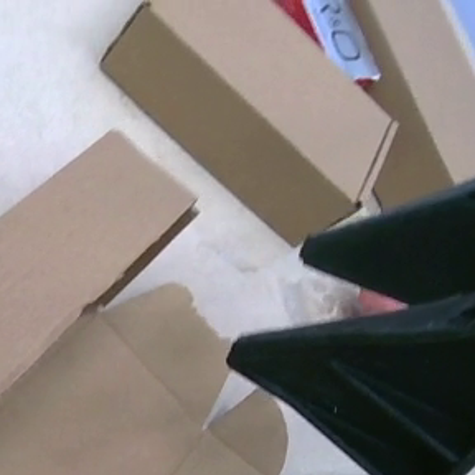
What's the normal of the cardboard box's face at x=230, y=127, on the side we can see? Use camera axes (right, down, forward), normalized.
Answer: [-0.25, 0.57, -0.78]
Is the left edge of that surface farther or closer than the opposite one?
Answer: farther
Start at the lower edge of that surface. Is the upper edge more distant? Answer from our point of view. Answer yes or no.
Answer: no
